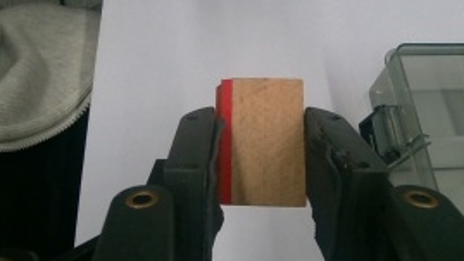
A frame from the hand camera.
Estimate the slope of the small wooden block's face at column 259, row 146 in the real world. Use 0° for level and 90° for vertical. 20°
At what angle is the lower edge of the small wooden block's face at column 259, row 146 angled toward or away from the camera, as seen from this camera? toward by 1°
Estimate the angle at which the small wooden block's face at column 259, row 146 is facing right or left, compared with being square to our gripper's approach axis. left by 3°
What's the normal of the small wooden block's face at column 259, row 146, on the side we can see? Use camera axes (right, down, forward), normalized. x=-0.04, y=-0.07, z=-1.00
